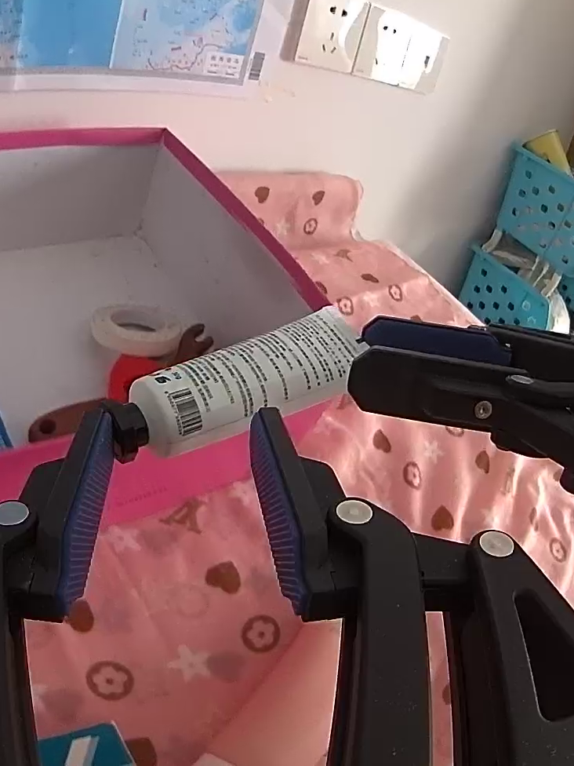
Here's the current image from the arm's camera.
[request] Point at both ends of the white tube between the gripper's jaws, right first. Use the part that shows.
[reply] column 361, row 335 and column 133, row 429
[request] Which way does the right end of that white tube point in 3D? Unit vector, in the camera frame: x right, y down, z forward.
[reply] [0.72, -0.32, 0.61]
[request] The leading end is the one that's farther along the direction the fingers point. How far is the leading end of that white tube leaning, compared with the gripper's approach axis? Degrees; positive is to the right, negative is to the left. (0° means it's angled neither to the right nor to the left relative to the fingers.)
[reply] 58
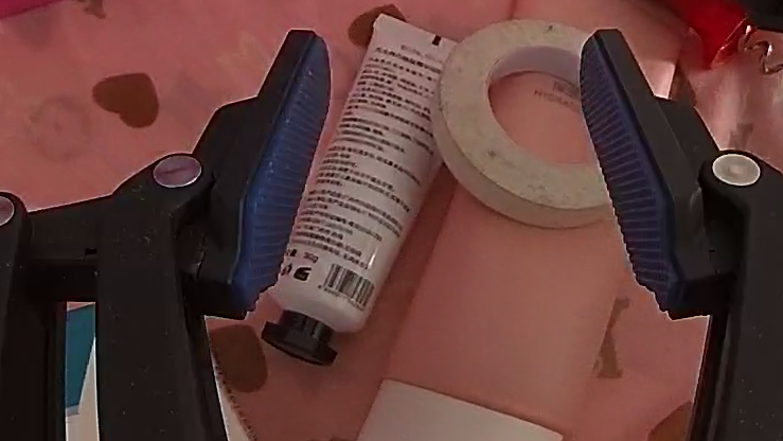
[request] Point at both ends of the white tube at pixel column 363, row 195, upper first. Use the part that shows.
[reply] column 421, row 27 and column 306, row 361
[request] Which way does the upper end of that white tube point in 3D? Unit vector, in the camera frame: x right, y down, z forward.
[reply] [0.26, -0.87, 0.41]
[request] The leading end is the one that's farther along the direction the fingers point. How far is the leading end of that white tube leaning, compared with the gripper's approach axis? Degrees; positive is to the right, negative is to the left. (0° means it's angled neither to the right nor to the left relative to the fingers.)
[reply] 13
